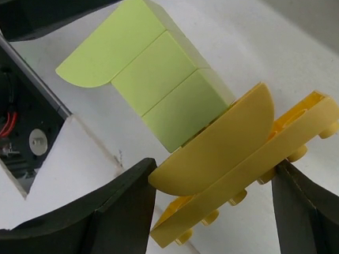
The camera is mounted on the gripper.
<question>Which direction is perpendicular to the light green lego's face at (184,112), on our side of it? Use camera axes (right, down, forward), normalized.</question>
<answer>[-0.25, 0.22, -0.94]</answer>
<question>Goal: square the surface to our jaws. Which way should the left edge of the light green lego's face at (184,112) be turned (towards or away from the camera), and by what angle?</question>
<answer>turn it 5° towards the camera</answer>
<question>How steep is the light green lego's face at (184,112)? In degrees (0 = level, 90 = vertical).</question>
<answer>22°</answer>
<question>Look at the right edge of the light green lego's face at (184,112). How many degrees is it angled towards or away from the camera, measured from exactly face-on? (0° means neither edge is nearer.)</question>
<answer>12° towards</answer>
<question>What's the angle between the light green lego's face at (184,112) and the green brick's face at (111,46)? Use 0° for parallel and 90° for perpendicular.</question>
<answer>2°</answer>
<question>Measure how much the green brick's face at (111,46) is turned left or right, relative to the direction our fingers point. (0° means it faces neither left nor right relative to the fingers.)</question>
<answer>7° left</answer>
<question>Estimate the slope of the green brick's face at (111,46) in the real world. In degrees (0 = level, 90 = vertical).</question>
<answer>20°</answer>
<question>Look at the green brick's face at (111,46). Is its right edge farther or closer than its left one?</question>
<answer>closer</answer>
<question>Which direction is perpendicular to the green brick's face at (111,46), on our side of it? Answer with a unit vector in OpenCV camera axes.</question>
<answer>[-0.27, 0.20, -0.94]</answer>
